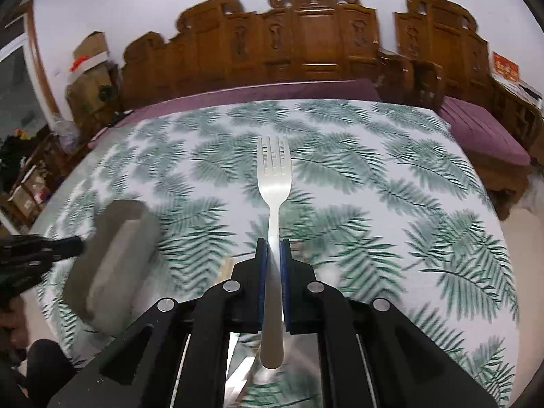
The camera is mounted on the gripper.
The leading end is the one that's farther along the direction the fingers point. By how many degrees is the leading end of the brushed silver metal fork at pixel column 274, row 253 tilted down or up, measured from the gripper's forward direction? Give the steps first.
Ends: upper column 275, row 136; lower column 272, row 368
Axis, lower to upper (right, down, forward): [0.01, -0.83, 0.56]
Fingers: [0.00, -0.30, 0.95]
Result: up by 38 degrees
